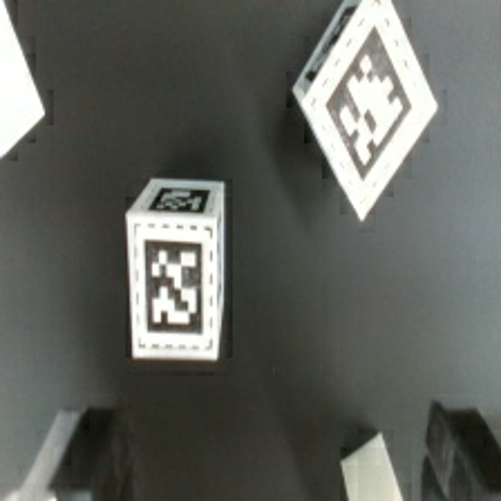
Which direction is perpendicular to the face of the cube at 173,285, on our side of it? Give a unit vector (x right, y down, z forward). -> x=-0.02, y=0.30, z=-0.95
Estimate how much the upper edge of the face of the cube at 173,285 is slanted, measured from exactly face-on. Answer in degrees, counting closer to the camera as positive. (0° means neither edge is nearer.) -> 21
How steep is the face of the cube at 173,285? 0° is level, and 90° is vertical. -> 1 deg
